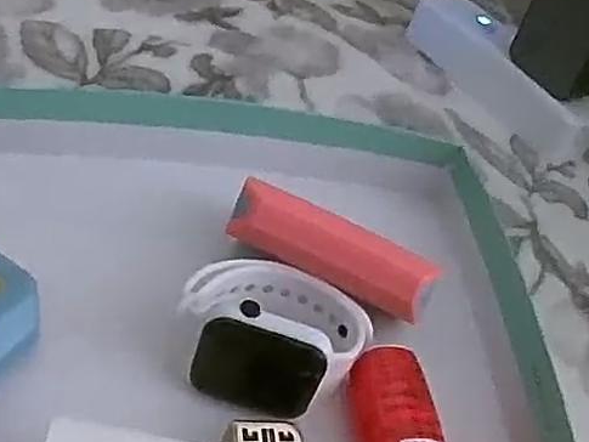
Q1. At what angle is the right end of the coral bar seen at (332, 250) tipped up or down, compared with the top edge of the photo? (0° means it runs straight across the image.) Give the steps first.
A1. Ends: right (428, 301); left (234, 202)
Result: down by 27 degrees

